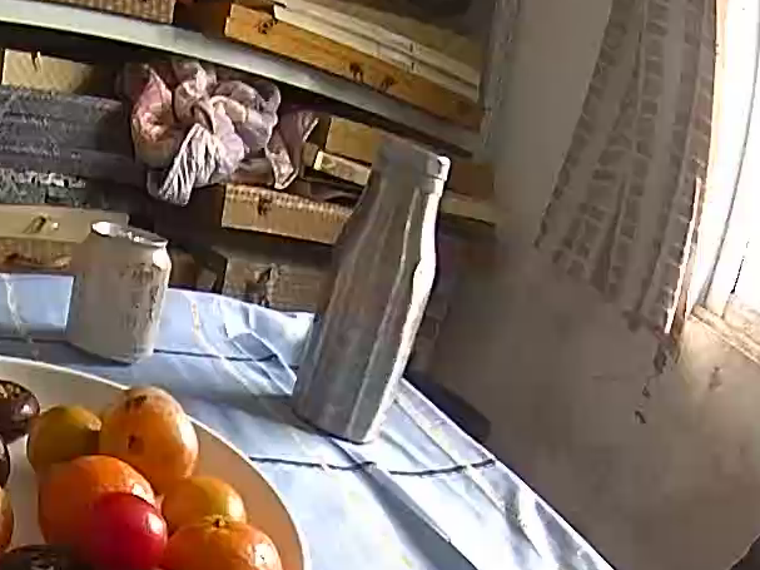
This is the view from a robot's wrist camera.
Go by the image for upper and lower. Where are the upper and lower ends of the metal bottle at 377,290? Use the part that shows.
417,143 and 327,436
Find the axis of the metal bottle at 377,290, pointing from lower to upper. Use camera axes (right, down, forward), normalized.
x=0.34, y=-0.94, z=-0.08
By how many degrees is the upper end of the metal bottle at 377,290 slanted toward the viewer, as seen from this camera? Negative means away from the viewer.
5
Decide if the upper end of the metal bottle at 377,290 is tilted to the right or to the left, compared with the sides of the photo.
to the right
